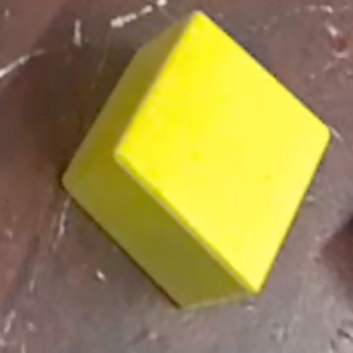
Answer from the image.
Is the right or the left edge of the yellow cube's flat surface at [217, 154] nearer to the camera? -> Left.
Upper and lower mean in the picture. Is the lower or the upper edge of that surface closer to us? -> Lower.
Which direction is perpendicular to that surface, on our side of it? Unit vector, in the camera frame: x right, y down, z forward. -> [0.41, -0.13, -0.90]
